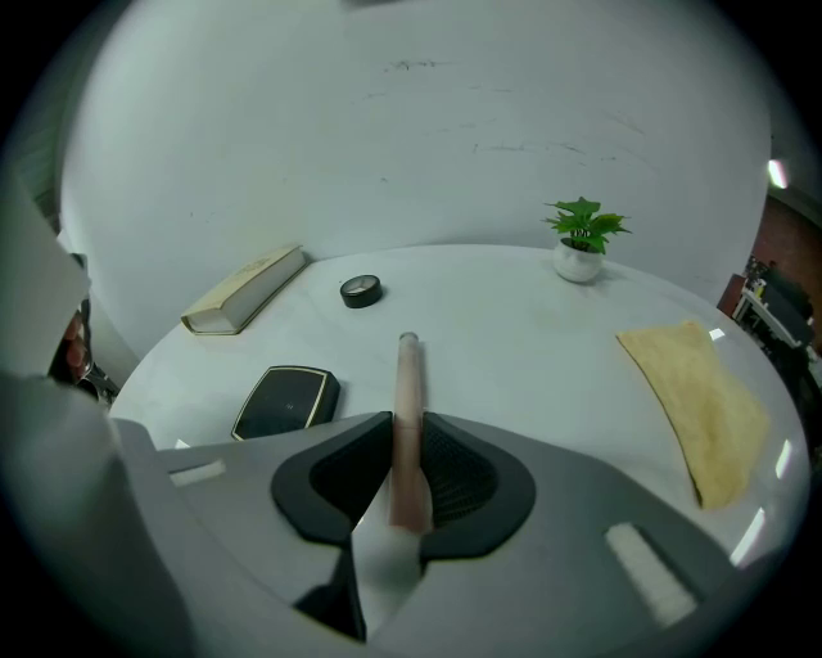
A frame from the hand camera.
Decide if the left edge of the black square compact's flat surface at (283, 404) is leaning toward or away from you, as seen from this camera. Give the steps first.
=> Normal (right, down, forward): x=-0.14, y=-0.74, z=-0.66
Result: Away.
